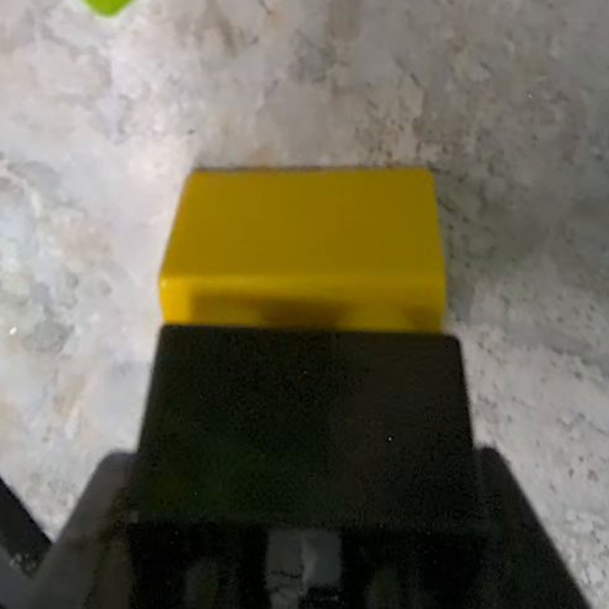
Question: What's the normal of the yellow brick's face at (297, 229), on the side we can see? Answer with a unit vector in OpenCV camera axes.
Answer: x=-0.03, y=-0.63, z=-0.78

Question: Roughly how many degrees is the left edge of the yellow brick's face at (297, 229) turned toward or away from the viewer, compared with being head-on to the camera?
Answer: Away by 3 degrees.

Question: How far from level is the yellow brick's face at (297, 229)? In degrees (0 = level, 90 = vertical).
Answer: 85 degrees.

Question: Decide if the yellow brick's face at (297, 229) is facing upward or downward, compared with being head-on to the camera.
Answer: Up.

